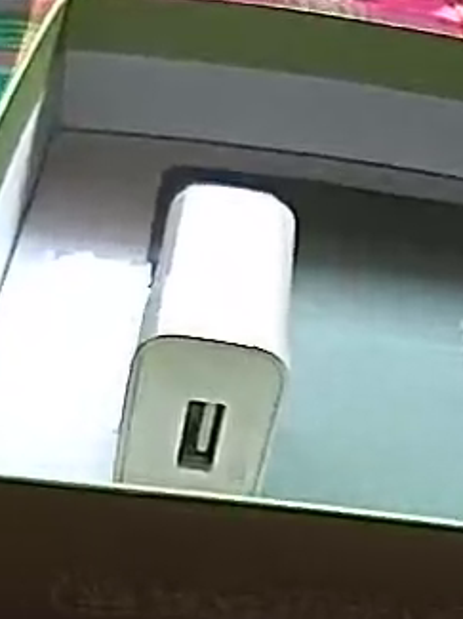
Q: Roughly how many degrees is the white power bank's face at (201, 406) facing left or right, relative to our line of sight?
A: 8 degrees left
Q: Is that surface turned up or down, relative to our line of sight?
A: down
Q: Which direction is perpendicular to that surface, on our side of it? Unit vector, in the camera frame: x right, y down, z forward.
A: [-0.10, 0.55, -0.83]
